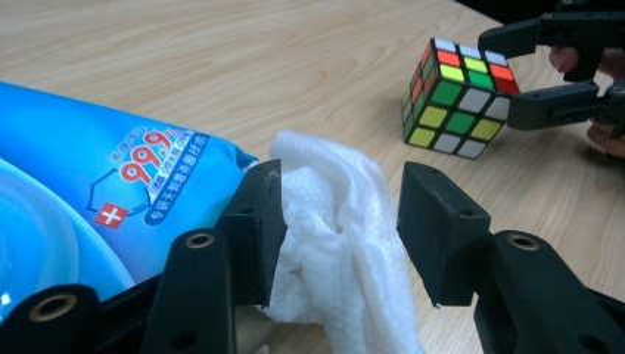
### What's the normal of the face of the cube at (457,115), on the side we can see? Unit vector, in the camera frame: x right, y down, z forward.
x=-0.18, y=0.73, z=-0.66

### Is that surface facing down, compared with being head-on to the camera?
Yes.

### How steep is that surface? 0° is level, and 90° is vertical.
90°.

